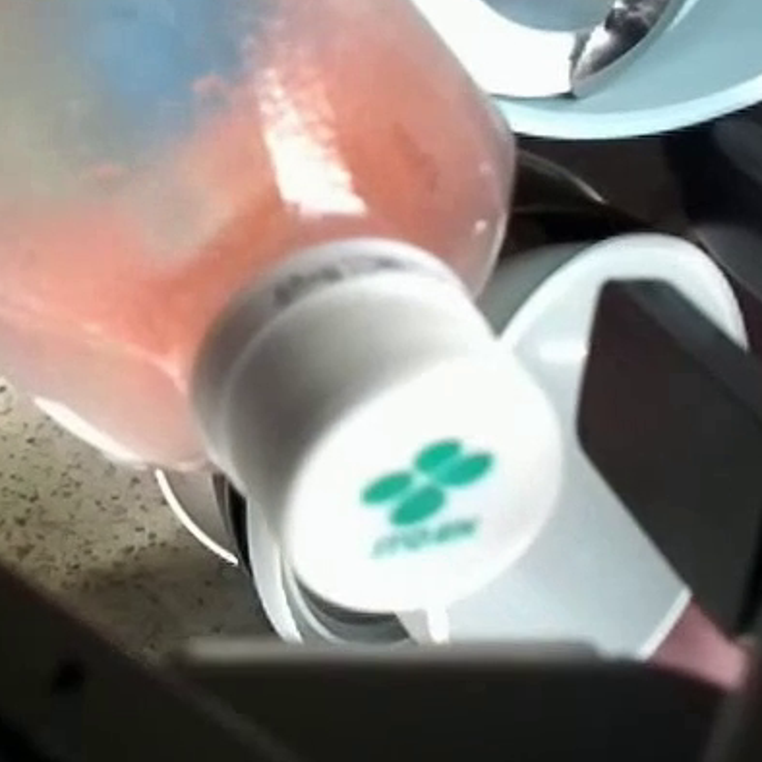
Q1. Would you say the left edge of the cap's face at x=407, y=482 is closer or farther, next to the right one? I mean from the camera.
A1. Closer.

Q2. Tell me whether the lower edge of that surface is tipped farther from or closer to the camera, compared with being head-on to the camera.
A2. Farther from the camera.

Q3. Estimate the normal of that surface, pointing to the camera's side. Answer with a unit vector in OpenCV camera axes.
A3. [0.46, 0.61, -0.65]

